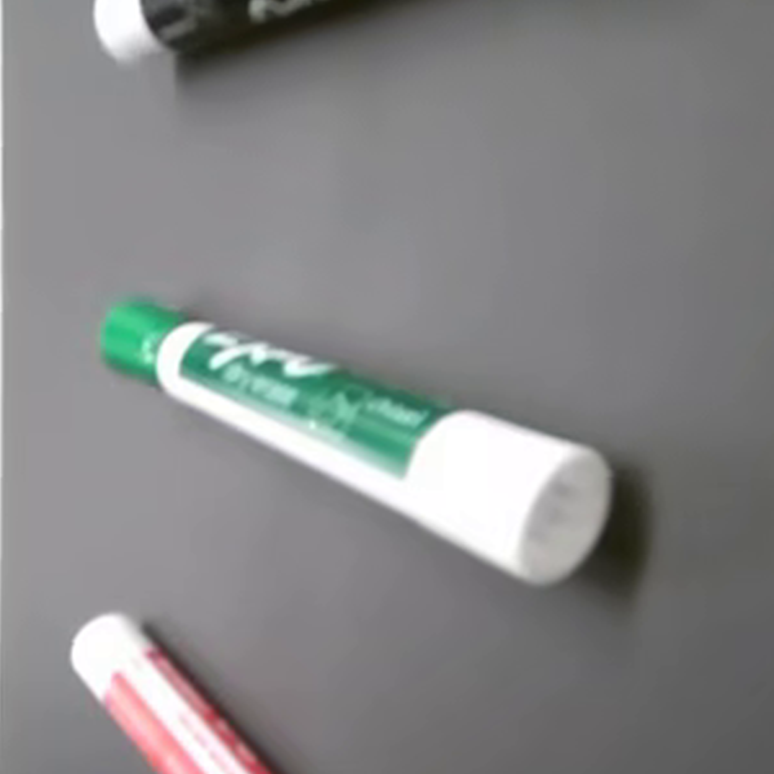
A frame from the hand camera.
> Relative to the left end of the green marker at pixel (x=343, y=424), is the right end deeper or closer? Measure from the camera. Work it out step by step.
Ends: right (x=597, y=537); left (x=106, y=319)
Axis, left to right (right, down, forward): x=0.66, y=0.25, z=-0.71
Result: Closer.
